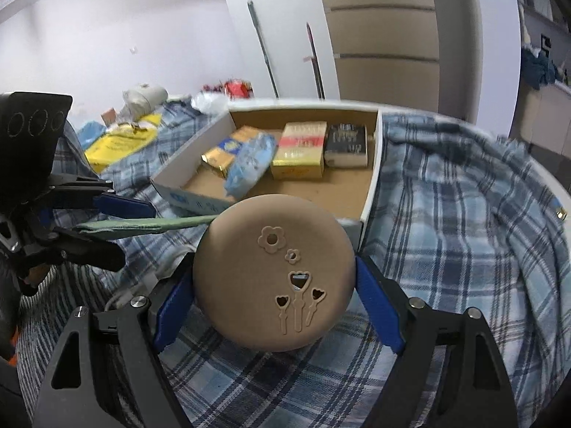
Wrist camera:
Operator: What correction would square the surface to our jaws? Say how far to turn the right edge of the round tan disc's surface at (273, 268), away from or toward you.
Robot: turn it toward me by 4°
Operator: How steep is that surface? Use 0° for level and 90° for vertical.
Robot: 42°
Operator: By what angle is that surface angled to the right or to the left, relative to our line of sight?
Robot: right by 3°
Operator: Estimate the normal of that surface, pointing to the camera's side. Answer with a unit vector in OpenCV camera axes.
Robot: (0.11, -0.08, -0.99)
